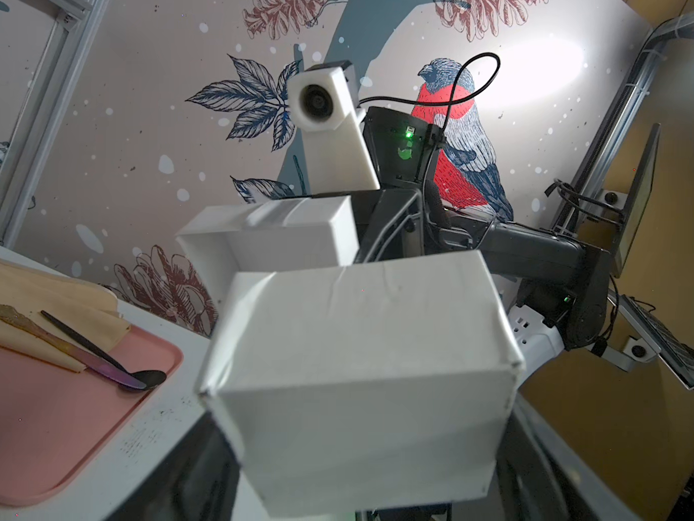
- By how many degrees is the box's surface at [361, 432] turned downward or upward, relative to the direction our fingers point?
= Down by 4°
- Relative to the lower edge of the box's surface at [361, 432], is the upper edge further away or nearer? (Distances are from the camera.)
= Nearer
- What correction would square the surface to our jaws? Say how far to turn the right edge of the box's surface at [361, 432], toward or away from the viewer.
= Turn it toward the viewer by 2°
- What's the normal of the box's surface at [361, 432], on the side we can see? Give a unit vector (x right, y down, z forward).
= x=-0.01, y=0.62, z=-0.78
